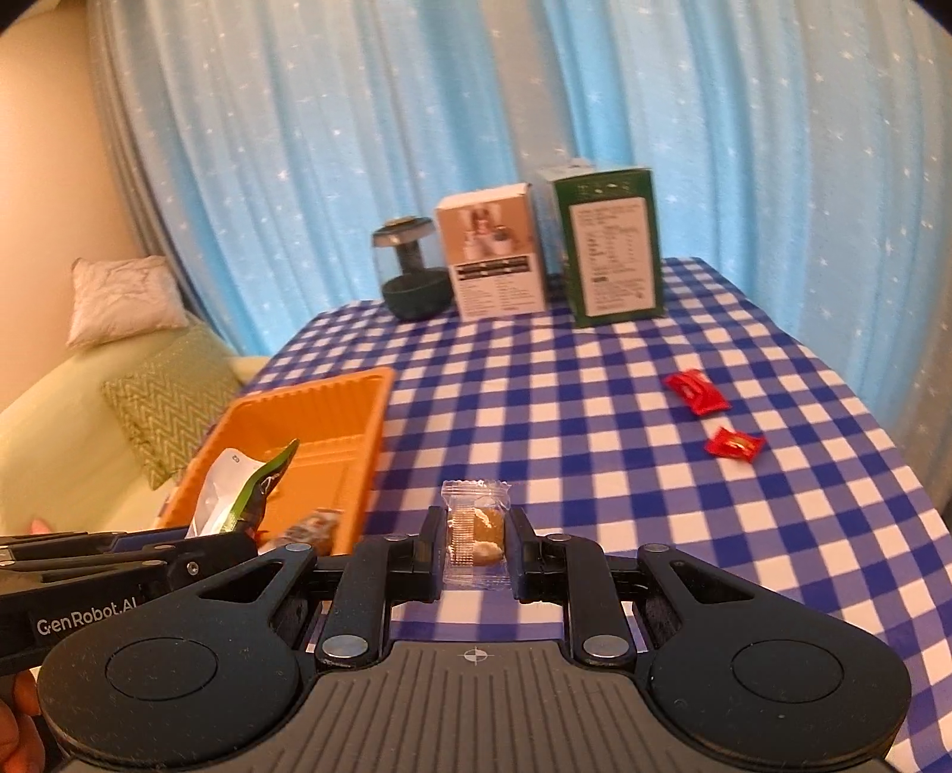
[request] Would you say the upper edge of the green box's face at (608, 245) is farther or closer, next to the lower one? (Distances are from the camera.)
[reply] closer
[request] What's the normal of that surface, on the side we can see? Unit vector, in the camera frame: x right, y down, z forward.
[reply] (-0.07, 0.52, -0.85)
